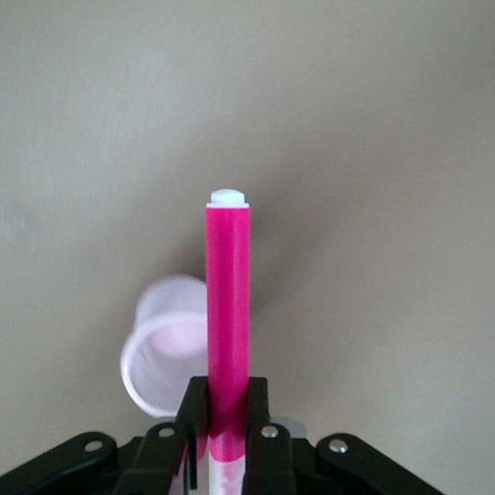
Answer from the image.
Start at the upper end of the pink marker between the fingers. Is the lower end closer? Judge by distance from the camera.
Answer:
No.
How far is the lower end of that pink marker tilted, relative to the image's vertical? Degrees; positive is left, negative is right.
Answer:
0
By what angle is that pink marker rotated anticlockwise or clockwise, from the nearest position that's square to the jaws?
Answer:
2 deg clockwise.
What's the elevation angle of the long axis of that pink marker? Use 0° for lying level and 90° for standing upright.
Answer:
1 deg.
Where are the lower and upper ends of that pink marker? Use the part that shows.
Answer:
(228,494) and (229,190)
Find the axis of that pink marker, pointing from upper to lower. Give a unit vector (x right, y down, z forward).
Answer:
x=-0.01, y=0.97, z=0.24
